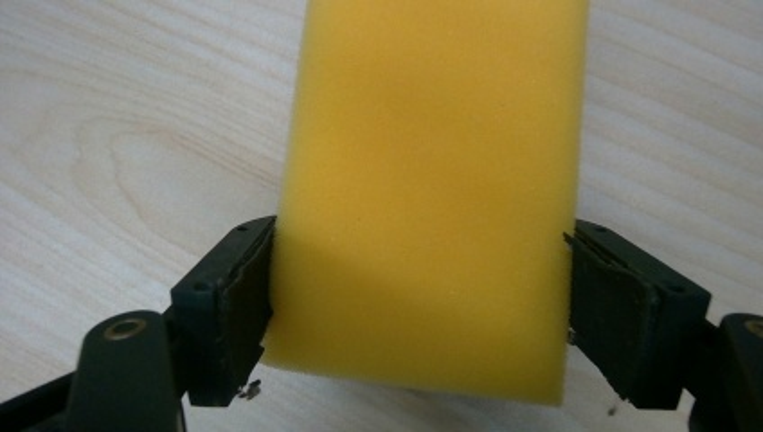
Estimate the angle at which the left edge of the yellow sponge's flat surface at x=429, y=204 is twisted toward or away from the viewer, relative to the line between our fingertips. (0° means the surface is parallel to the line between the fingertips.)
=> away by 3°
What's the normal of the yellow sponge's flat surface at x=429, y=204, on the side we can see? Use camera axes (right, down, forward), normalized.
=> x=-0.05, y=-0.09, z=-1.00
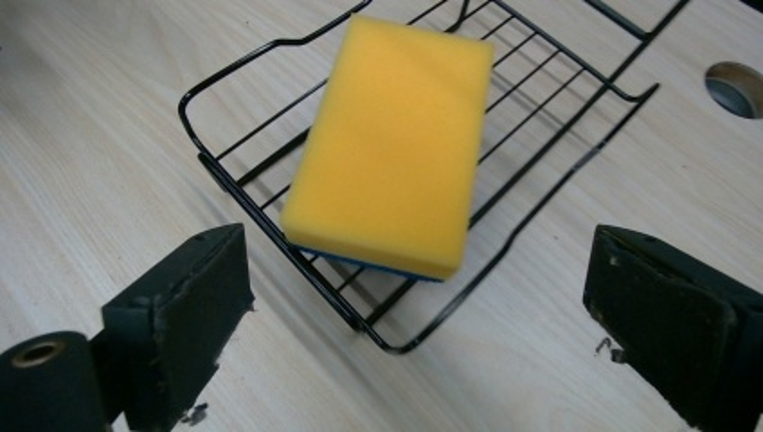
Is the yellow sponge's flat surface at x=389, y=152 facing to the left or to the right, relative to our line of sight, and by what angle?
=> right by 5°
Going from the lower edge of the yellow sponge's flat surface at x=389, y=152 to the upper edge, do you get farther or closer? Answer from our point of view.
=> farther
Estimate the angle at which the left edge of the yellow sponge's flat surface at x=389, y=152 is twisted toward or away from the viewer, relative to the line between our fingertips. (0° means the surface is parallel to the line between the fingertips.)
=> toward by 3°
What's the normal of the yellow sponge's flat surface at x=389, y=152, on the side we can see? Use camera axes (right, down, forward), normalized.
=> x=0.05, y=-0.37, z=-0.93
